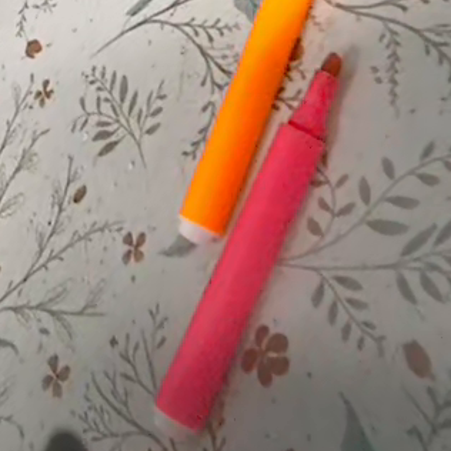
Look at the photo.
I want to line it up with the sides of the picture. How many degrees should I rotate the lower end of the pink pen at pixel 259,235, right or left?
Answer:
Turn it 24 degrees right.
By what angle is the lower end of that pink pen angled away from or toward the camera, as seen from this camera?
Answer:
3 degrees away from the camera.
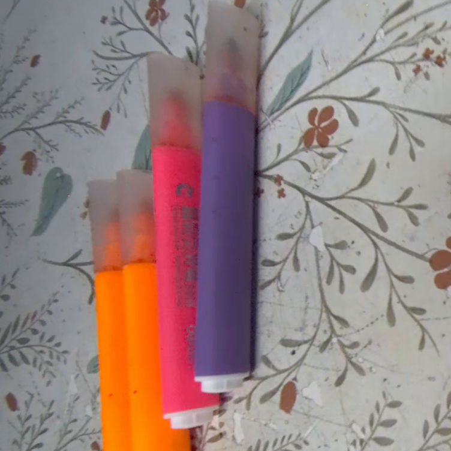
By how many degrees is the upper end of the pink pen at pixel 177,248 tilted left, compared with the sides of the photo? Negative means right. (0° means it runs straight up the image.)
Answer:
0
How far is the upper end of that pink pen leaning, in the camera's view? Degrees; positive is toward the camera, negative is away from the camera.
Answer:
-15
